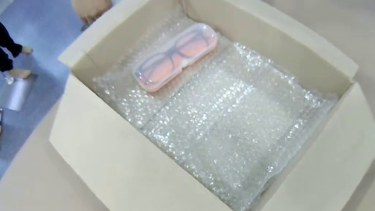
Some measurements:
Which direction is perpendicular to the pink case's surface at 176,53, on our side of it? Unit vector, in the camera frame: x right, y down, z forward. [-0.01, -0.36, -0.93]
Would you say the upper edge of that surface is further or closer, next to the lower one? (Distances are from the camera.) Further
